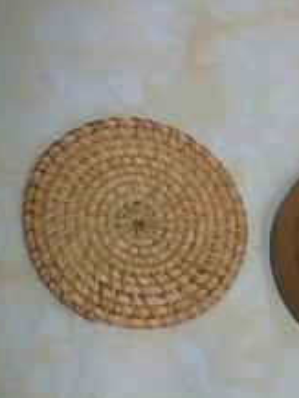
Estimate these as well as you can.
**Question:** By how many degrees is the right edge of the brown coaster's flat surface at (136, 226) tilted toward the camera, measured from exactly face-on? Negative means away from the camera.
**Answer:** -9

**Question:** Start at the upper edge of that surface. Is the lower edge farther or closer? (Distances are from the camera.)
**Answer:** Closer.

